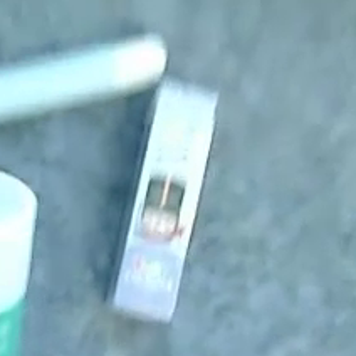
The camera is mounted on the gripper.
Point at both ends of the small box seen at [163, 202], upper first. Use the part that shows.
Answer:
[188, 82] and [139, 317]
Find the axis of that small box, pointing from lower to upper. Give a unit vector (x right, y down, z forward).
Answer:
[0.18, -0.95, 0.24]
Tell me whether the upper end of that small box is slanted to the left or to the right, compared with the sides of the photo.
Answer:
To the right
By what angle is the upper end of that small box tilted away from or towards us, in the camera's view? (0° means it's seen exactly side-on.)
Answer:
Away from us by 12°
